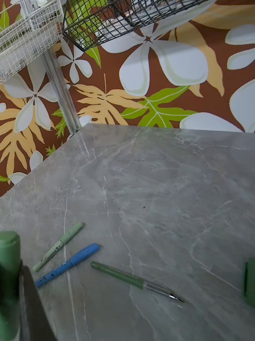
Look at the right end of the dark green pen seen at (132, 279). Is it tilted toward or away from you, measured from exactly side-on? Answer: Toward.
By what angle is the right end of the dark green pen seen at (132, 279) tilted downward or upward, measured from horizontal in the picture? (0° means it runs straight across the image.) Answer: 21 degrees down.
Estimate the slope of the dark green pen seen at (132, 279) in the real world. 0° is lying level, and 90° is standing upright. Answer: 1 degree.
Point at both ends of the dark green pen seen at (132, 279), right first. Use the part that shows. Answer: (184, 300) and (90, 263)
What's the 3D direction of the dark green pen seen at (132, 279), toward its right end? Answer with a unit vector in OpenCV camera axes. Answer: (0.95, 0.01, -0.30)
